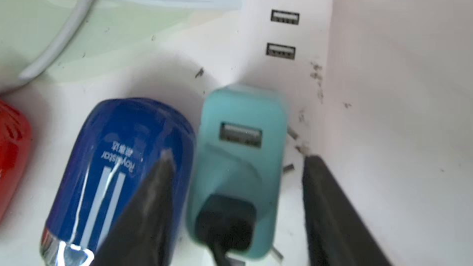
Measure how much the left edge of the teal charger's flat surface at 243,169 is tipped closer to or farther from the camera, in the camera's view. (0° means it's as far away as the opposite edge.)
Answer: 4 degrees closer
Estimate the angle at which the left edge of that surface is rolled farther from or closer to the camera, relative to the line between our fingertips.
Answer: 3 degrees closer
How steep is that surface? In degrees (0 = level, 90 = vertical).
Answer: 14 degrees
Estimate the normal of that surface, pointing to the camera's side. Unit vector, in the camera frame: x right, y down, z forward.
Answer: (0.05, 0.02, -1.00)
